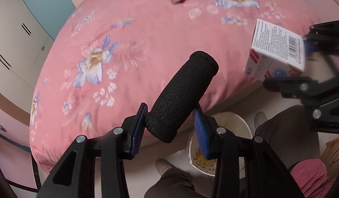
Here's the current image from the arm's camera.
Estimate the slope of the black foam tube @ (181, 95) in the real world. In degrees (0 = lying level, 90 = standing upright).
1°
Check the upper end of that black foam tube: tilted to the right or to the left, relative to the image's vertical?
Right
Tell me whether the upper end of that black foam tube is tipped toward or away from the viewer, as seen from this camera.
Away
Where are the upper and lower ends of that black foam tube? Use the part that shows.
(208, 54) and (152, 135)
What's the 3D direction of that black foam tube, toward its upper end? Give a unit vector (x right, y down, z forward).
(0.58, -0.80, 0.17)
